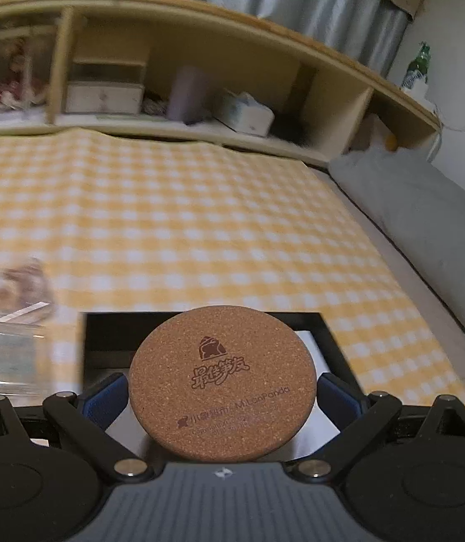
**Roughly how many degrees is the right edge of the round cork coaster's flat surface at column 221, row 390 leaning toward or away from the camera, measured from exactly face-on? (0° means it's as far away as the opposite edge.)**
toward the camera by 1°

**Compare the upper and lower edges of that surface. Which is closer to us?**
the lower edge

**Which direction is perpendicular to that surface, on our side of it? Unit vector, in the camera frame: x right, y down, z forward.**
[0.00, -0.69, -0.72]

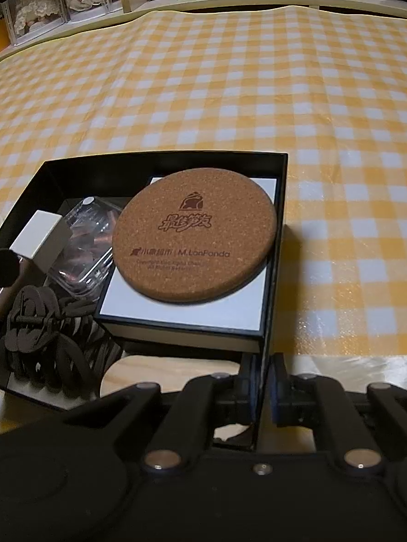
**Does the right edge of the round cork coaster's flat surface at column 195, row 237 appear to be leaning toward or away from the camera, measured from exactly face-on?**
toward the camera

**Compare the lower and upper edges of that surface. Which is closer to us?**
the lower edge

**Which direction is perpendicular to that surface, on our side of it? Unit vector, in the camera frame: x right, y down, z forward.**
[-0.18, -0.54, -0.82]

